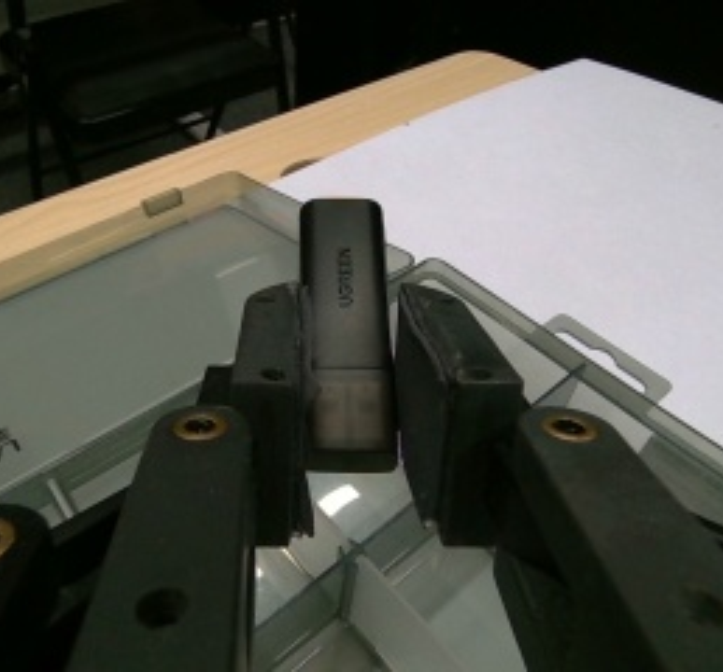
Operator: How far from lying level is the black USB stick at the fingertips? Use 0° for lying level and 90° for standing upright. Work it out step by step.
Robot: Ends: upper [336, 198]; lower [361, 470]
Axis, lower to upper (right, down, forward): [-0.09, -0.89, 0.45]
Up: [0.08, -0.70, -0.71]
Result: 17°
